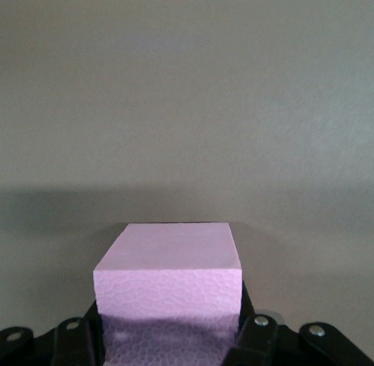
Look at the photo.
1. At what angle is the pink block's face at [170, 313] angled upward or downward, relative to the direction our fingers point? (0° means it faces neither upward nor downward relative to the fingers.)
Down by 3 degrees
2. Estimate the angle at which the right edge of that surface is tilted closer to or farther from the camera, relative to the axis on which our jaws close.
Closer by 2 degrees
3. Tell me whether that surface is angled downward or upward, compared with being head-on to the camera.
Down
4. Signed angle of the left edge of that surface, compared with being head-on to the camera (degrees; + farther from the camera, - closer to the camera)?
7
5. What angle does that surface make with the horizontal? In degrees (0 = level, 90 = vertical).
8 degrees
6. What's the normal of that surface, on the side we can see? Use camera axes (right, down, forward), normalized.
x=-0.05, y=0.17, z=-0.98
